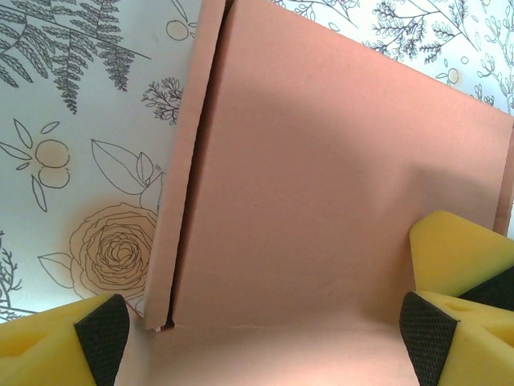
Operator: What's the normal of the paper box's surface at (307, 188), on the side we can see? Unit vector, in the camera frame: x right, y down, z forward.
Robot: (0.35, 0.08, -0.93)
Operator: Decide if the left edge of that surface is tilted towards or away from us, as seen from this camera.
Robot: Towards.
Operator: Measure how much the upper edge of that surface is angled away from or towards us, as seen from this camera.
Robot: 5 degrees towards.
